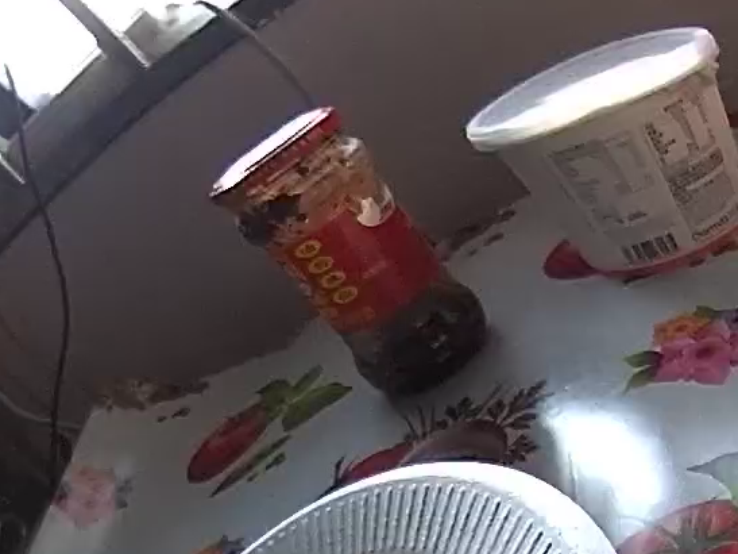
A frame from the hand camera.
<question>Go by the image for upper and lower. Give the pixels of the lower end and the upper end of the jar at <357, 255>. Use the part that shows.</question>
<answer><446, 377> and <265, 138></answer>
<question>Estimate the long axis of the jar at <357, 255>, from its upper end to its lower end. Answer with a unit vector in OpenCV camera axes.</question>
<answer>(0.56, 0.78, 0.27)</answer>
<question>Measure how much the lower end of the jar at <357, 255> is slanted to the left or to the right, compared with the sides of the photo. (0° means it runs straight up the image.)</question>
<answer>Right by 37°.</answer>
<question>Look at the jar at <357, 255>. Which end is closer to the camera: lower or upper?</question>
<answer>Upper.</answer>
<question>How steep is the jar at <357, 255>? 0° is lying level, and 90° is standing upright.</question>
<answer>89°.</answer>
